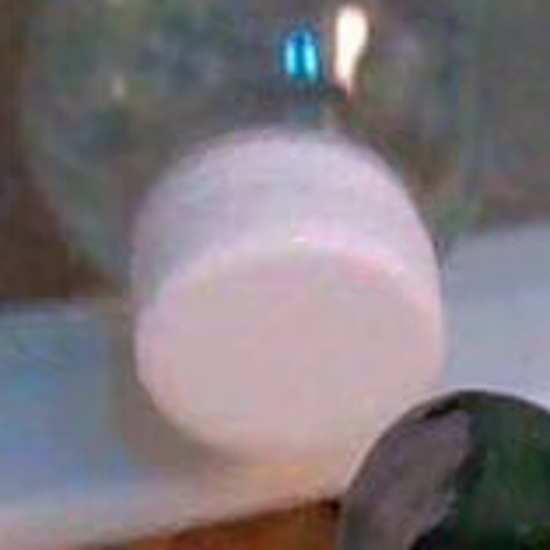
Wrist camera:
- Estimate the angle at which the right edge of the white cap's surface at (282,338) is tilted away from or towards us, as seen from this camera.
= away by 4 degrees
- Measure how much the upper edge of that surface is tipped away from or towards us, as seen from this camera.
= towards by 29 degrees
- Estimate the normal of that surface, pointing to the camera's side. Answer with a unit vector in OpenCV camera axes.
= [0.06, 0.45, -0.89]
